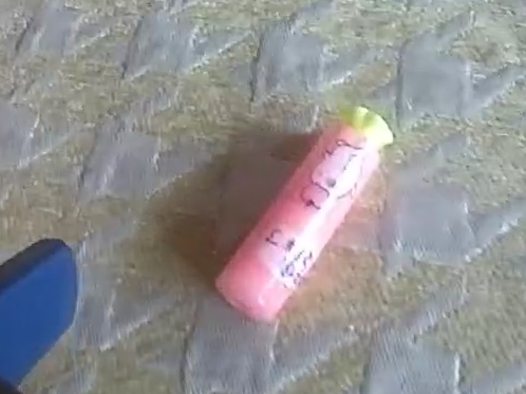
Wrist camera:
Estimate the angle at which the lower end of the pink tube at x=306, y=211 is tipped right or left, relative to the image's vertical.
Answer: 34° left
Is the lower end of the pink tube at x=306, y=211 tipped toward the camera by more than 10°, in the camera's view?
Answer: Yep
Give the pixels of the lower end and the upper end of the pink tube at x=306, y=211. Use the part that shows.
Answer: x=239, y=311 and x=372, y=111
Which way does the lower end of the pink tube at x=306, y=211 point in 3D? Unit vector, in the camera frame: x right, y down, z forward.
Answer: x=-0.54, y=0.78, z=-0.31
